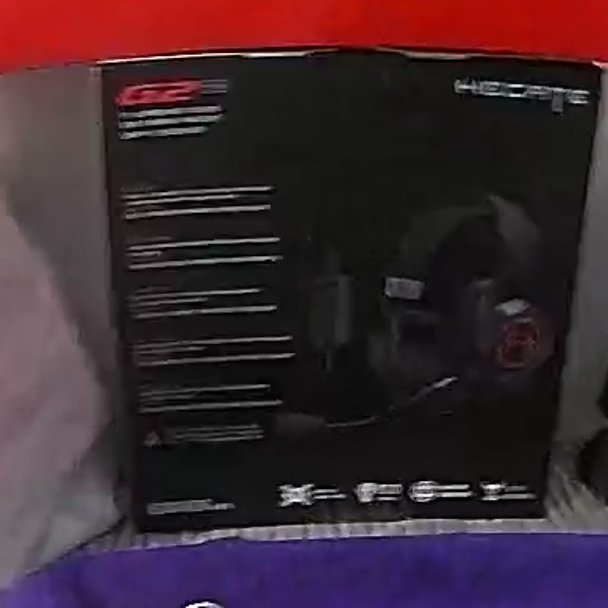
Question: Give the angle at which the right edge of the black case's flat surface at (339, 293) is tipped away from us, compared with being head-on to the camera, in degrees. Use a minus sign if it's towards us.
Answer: 5

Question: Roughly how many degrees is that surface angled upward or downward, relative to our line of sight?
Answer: 19 deg down

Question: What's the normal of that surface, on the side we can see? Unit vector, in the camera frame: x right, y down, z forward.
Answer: (0.05, 0.33, -0.94)

